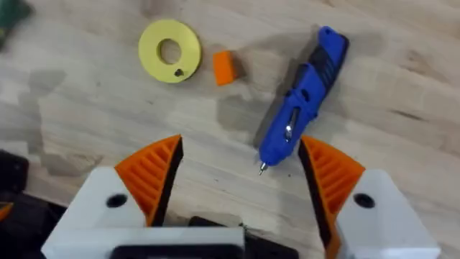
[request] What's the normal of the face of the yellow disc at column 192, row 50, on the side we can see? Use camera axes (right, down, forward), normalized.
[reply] [-0.08, 0.29, -0.96]
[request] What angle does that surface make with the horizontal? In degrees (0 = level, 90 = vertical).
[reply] 1 deg.
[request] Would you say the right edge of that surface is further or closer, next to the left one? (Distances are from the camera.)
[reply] Closer.
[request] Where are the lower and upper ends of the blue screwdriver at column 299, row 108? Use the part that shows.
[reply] column 260, row 174 and column 343, row 33
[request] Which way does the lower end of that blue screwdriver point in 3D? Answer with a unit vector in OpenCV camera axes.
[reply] [-0.46, 0.85, 0.26]
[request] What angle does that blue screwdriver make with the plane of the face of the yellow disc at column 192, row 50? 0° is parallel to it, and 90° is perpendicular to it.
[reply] 2 deg.
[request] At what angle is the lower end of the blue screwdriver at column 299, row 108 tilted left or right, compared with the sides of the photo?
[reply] Left by 31 deg.
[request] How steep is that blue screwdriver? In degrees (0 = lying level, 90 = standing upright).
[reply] 2 deg.
